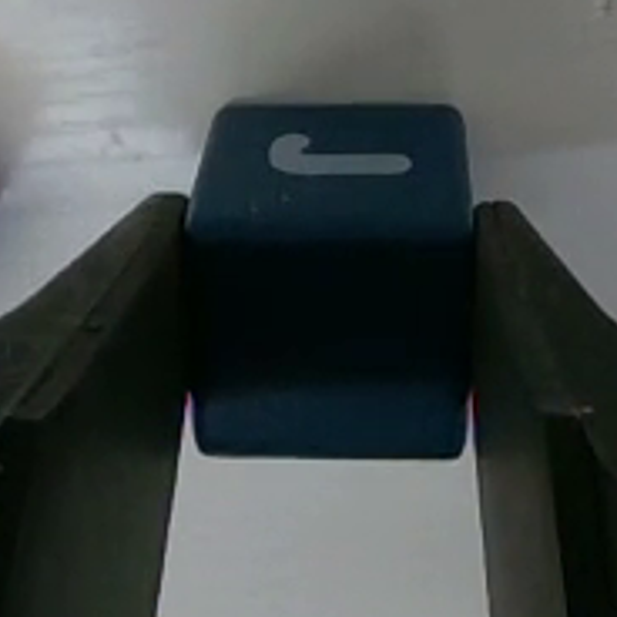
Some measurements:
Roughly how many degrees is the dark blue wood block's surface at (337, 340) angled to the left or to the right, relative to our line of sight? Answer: 4° to the left
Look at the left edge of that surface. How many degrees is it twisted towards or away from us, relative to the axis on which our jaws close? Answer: 1° away from us
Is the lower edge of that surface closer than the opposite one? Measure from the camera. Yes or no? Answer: No
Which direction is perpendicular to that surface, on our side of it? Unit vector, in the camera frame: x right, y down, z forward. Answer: x=-0.08, y=0.51, z=-0.86
